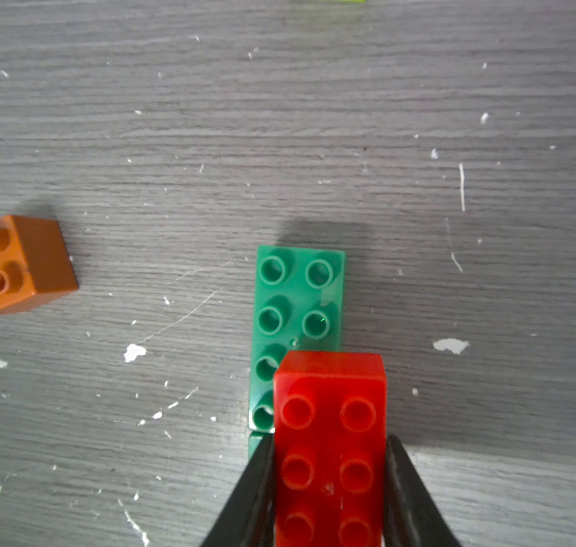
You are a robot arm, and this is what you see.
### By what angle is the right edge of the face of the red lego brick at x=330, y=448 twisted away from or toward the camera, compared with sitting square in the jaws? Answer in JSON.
{"direction": "toward", "degrees": 3}

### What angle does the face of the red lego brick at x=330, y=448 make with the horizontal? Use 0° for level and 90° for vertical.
4°.

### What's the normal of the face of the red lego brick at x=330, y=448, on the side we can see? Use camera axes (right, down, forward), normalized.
(-0.20, 0.04, -0.98)

